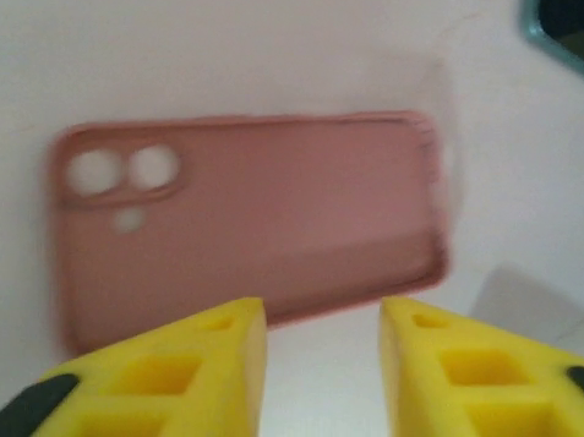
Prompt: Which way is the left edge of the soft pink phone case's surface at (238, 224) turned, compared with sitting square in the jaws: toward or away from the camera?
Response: Toward the camera

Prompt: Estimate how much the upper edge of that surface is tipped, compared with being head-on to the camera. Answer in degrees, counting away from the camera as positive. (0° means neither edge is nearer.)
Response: -2

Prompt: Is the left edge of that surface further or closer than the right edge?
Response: Closer

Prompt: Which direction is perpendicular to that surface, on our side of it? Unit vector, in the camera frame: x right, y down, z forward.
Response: (0.41, 0.02, -0.91)

